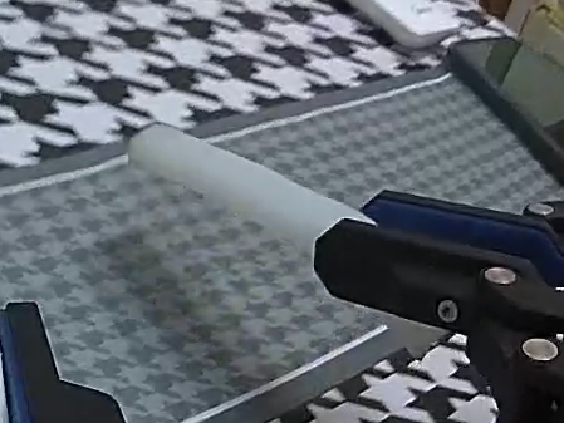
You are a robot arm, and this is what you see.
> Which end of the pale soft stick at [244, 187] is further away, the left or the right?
Left.
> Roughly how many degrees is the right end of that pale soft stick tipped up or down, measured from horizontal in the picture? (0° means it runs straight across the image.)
Down by 26 degrees.
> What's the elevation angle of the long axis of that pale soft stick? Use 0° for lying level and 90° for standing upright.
16 degrees.
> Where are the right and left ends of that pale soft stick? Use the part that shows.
[354, 241] and [133, 134]
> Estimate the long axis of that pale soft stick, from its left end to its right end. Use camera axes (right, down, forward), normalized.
x=0.80, y=0.39, z=-0.45
